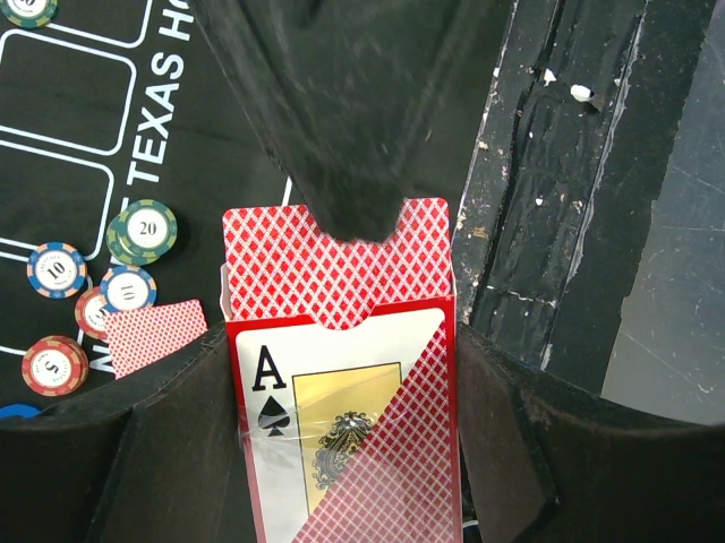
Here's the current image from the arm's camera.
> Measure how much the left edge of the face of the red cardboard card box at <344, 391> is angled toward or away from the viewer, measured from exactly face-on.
6° toward the viewer
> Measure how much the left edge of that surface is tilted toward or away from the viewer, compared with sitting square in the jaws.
6° toward the viewer
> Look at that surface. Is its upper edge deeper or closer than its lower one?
closer
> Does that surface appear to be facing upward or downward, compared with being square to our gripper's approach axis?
upward
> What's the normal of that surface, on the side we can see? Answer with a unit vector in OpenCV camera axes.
[0.13, 0.10, -0.99]
